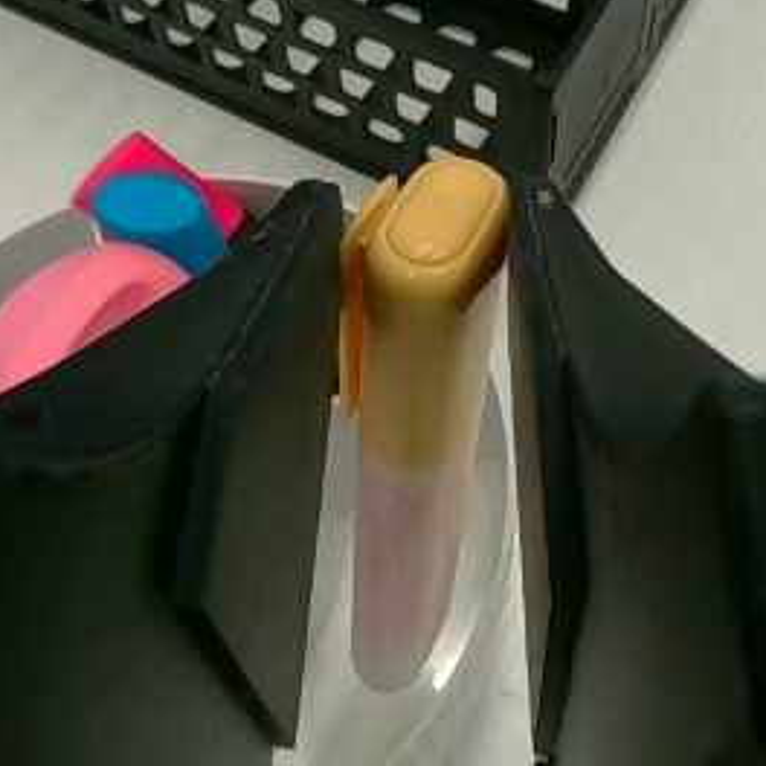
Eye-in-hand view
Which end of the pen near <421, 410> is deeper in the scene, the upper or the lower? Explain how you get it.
Ends: upper <448, 157>; lower <390, 692>
Axis, lower to upper (right, down, forward): [0.03, -0.57, -0.82]
Result: lower
